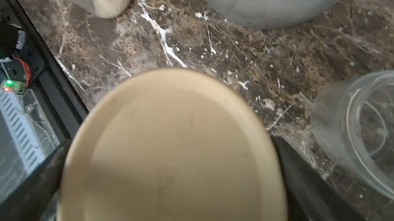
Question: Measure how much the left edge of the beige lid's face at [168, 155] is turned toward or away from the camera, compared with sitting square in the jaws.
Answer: 4 degrees away

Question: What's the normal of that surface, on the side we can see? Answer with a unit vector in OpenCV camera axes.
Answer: (0.04, -0.06, -1.00)

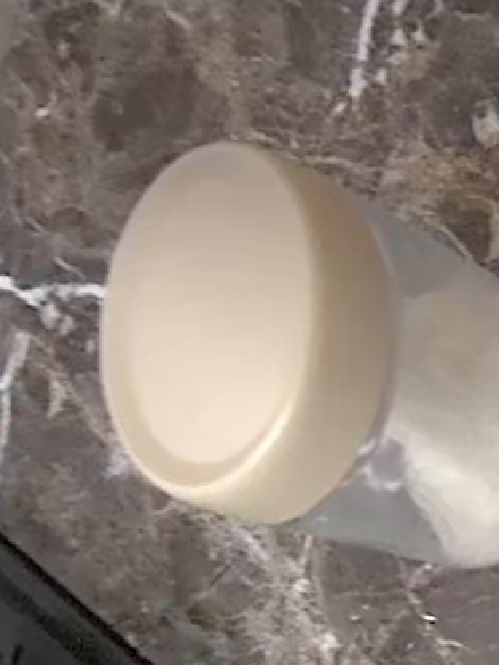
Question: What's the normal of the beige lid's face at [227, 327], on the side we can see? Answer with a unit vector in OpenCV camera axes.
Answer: (-0.77, -0.23, -0.59)

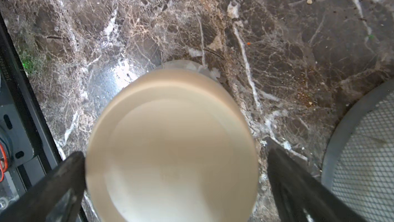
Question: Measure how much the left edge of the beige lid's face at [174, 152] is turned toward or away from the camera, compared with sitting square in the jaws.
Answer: 4 degrees away

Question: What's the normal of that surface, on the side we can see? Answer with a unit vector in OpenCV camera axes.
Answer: (0.02, 0.31, -0.95)

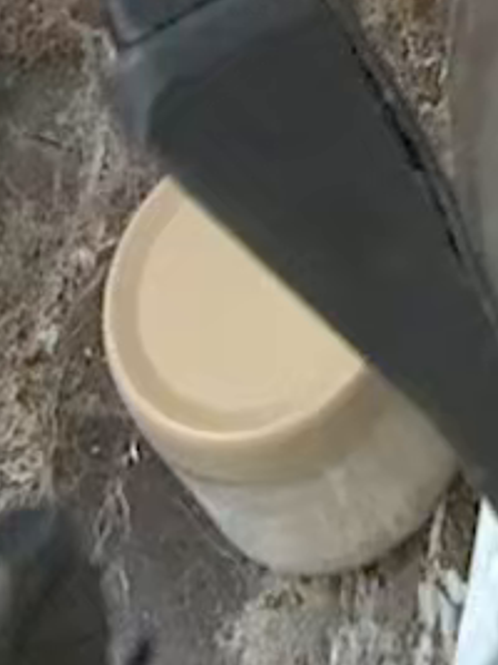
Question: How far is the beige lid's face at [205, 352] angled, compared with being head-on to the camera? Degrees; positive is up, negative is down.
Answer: 21

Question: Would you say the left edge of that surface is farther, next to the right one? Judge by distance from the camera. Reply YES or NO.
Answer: YES

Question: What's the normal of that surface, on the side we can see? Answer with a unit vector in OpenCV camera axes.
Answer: (-0.29, -0.35, -0.89)

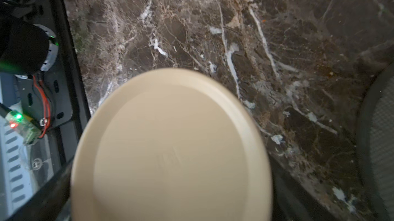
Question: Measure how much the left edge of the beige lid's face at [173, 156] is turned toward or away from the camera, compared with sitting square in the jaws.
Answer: 6 degrees away

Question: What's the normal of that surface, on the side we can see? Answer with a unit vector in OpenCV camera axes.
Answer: (0.01, -0.25, -0.97)

